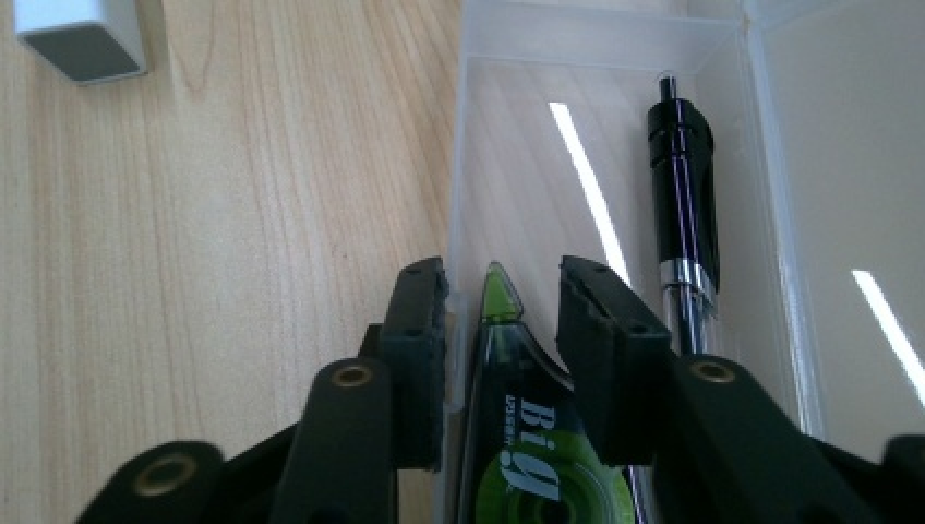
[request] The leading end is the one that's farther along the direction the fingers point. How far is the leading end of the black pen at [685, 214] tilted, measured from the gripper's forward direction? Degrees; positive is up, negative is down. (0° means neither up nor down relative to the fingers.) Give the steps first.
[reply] Ends: upper [673, 73]; lower [696, 352]
Axis, lower to upper (right, down, forward): (0.04, -0.97, 0.24)
Fingers: (-0.01, -0.31, 0.95)
Result: 58
